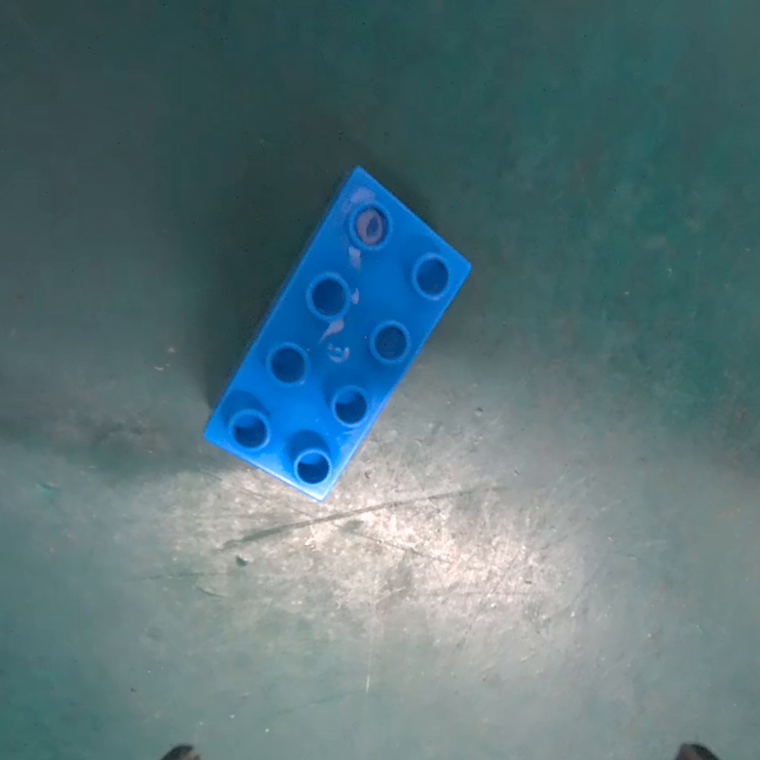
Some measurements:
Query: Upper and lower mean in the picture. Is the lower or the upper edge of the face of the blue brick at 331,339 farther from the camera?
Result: Lower
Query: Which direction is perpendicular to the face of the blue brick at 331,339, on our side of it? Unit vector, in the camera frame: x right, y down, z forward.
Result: (0.18, 0.21, -0.96)
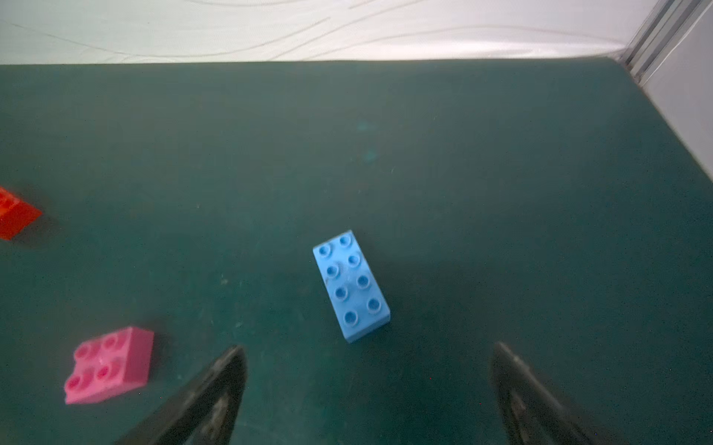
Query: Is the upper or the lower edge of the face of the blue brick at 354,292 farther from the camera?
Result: Upper
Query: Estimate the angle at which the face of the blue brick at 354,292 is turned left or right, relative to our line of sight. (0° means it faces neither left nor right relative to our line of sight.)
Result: Left by 6 degrees
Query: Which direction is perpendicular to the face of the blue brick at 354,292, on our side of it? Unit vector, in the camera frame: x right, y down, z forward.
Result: (-0.10, -0.52, -0.85)
